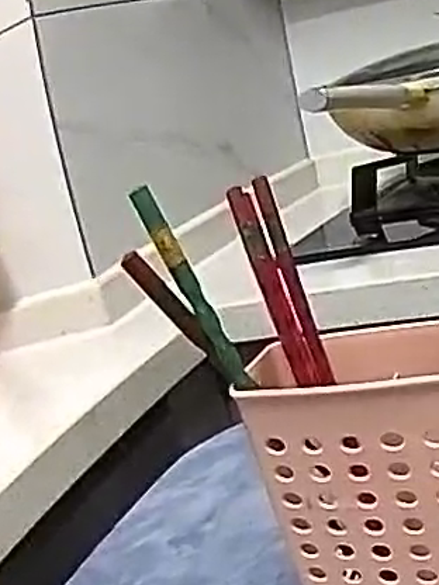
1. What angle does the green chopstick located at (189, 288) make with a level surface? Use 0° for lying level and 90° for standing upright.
75 deg
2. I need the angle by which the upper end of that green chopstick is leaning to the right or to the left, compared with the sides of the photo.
to the left by 28 deg
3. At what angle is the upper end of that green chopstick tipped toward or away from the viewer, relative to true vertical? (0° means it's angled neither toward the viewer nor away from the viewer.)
away from the viewer by 8 deg
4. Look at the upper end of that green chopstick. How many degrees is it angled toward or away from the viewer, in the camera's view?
toward the viewer by 5 deg
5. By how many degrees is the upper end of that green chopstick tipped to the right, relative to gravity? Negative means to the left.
-13
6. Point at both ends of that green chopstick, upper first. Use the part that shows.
(137, 187) and (245, 388)
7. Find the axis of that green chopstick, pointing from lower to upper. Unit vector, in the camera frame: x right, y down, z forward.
(-0.49, -0.86, -0.11)
